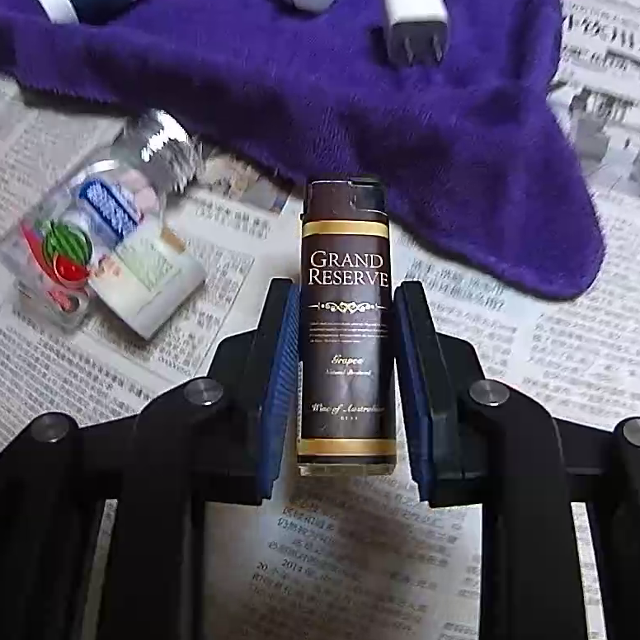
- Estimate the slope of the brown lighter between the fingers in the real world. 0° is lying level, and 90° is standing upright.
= 4°
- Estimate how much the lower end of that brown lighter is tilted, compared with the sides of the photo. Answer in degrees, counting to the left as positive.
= -1
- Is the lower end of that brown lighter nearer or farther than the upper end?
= nearer
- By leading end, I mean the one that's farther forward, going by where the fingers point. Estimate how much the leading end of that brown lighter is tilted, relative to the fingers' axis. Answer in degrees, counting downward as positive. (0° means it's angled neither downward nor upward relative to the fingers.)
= -43
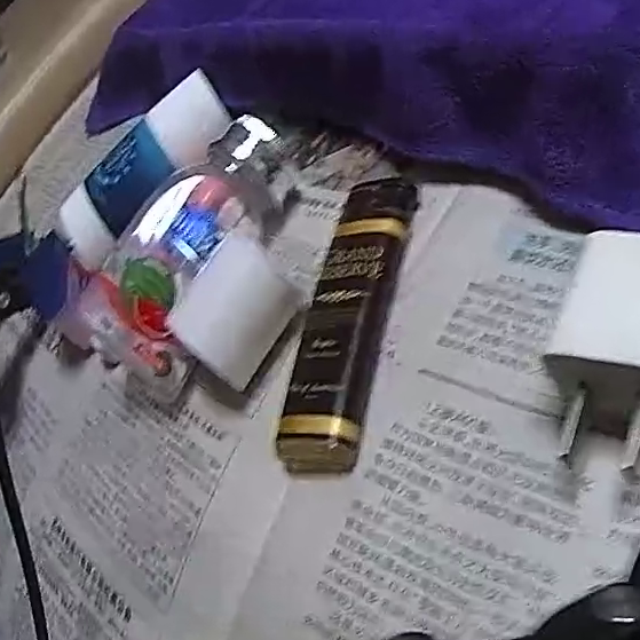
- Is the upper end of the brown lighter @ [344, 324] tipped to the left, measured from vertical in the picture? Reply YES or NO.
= NO
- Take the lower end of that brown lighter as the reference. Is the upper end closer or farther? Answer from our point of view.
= farther
